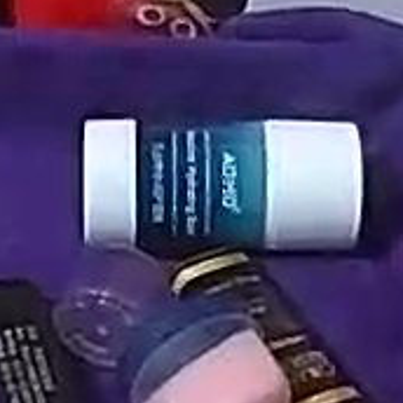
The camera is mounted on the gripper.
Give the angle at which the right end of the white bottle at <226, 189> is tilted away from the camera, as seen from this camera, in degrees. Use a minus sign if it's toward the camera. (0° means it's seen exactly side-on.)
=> 5
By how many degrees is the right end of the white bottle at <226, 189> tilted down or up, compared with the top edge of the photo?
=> 0 degrees.
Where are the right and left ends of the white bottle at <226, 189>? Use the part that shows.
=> <374, 191> and <78, 189>
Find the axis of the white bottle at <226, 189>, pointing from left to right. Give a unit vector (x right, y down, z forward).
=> x=1.00, y=0.01, z=0.06
